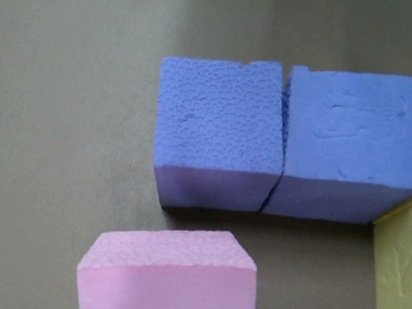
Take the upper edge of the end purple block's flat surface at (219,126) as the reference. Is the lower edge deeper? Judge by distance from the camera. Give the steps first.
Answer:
Normal (right, down, forward): x=0.04, y=-0.42, z=-0.90
Result: No.
